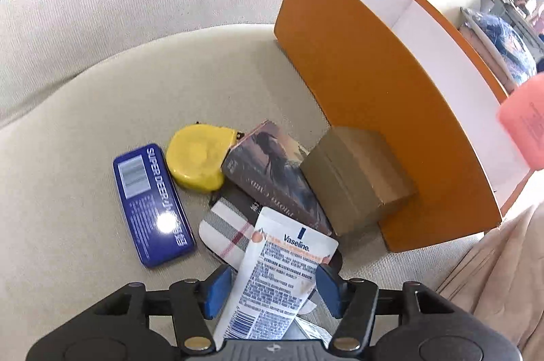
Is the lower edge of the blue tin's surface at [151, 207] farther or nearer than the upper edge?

Nearer

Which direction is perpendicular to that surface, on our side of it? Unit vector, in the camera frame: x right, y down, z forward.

(0.21, -0.38, -0.90)

